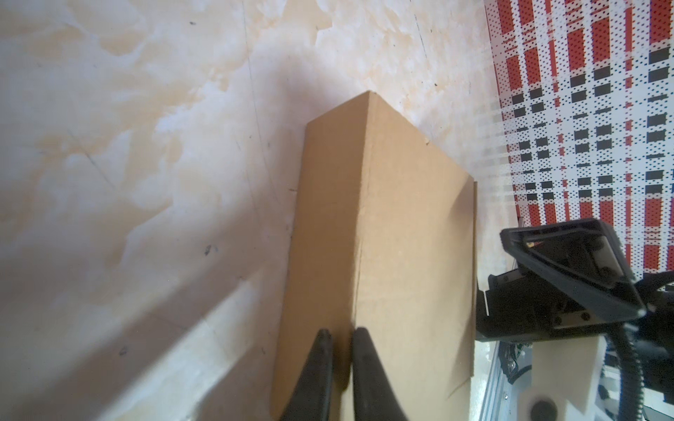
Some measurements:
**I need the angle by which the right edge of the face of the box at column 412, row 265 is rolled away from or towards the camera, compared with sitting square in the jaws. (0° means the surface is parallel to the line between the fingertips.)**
Away by 41 degrees.

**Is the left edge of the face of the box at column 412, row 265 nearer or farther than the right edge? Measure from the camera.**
Nearer.

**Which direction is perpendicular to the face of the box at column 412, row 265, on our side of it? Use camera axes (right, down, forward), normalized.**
x=0.66, y=-0.03, z=-0.75

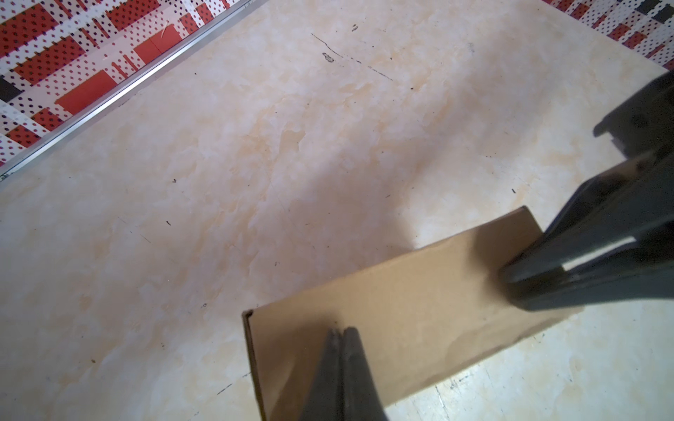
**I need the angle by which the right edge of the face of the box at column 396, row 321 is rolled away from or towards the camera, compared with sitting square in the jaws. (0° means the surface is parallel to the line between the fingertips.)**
Away by 4 degrees.

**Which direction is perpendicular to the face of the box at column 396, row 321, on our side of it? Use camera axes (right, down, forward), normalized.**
x=0.06, y=-0.34, z=-0.94

